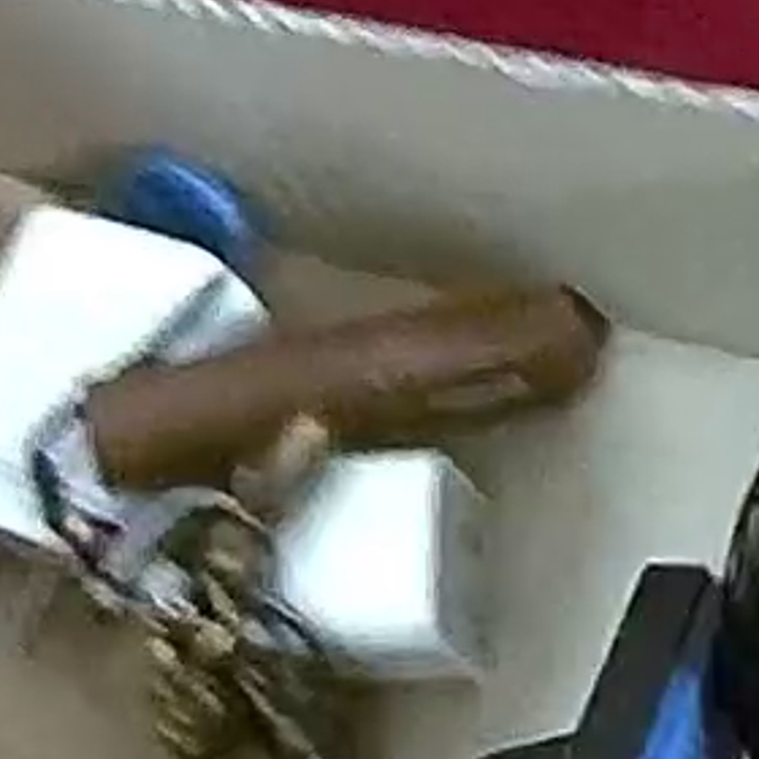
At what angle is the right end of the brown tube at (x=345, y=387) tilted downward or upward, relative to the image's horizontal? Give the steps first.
Ends: right (x=609, y=336); left (x=84, y=437)
Result: up by 11 deg
